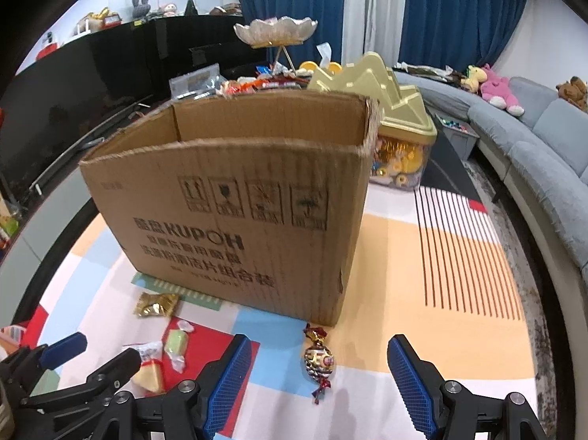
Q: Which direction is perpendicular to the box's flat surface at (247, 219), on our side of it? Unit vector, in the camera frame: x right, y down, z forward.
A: (-0.30, 0.63, -0.72)
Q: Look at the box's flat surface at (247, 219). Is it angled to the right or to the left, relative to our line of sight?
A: Left
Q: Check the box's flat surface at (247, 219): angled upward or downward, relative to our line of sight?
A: Down
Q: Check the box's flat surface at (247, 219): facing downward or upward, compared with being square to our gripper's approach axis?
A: Down
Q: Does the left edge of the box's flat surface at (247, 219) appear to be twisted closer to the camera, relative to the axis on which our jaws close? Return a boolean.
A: False
